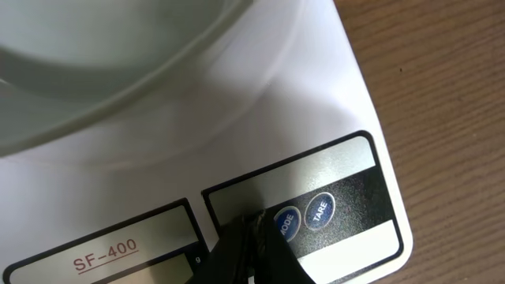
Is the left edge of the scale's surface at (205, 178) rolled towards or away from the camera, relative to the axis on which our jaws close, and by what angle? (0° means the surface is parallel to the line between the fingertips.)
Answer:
6° towards the camera
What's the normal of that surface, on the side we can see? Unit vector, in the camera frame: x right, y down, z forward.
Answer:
[0.10, 0.04, -0.99]
